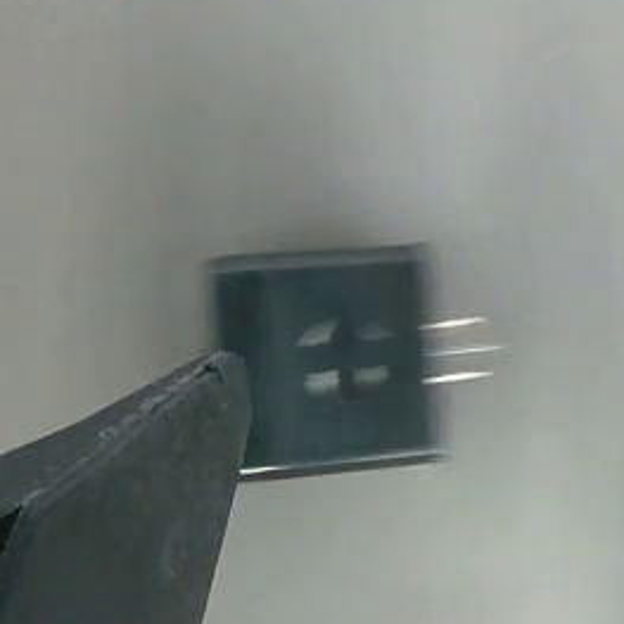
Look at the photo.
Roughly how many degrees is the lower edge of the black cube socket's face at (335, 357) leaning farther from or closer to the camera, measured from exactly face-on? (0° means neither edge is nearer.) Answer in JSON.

{"direction": "closer", "degrees": 2}

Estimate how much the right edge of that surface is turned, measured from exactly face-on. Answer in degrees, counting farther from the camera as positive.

3

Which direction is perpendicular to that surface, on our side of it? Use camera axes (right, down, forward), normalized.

x=0.02, y=-0.09, z=-1.00

